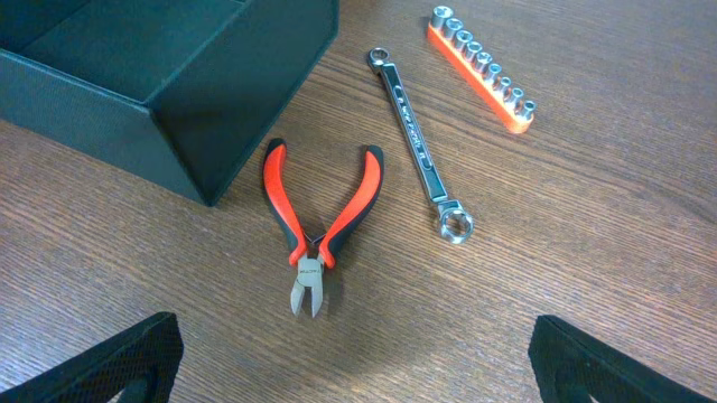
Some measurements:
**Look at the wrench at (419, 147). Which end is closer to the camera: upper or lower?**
lower

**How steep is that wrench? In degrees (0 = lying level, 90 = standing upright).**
2°

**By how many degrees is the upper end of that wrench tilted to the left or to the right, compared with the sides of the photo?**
left by 22°

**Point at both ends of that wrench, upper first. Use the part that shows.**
(378, 46) and (458, 244)

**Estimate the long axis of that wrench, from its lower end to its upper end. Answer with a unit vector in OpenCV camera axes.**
[-0.25, -0.86, 0.44]

